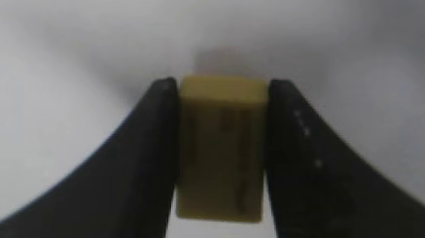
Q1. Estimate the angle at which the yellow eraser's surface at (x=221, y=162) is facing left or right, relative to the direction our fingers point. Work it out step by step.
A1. Normal (right, down, forward): (-0.03, 0.49, -0.87)
Fingers: (0.00, -0.59, 0.80)
Result: 2 degrees left

